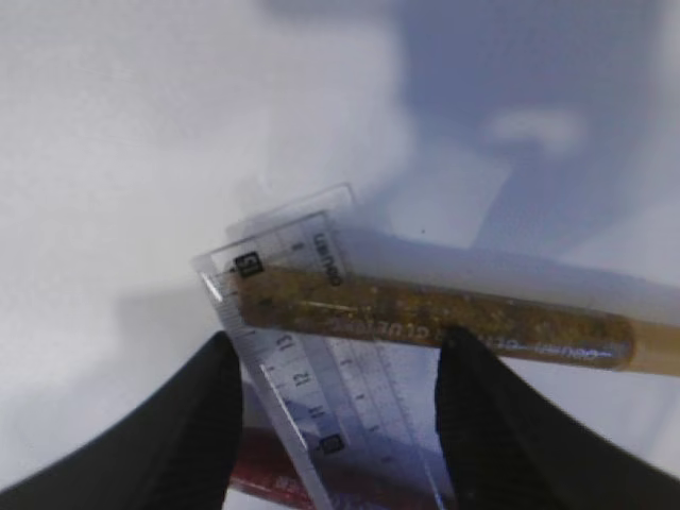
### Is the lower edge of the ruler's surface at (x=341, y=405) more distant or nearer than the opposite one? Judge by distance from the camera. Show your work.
Normal (right, down, forward): (0.31, 0.24, -0.92)
Result: more distant

